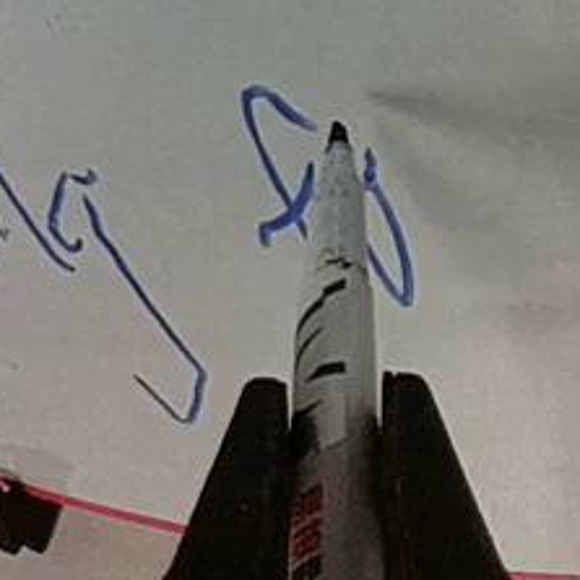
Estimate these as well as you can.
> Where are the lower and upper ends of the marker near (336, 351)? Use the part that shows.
(331, 579) and (341, 123)
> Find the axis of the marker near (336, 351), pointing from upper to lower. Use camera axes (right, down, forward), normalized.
(-0.06, 0.62, -0.78)
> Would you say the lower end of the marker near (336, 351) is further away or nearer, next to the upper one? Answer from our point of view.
Nearer.
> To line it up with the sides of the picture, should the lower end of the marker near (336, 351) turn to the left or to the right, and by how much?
Turn it 1 degree to the right.
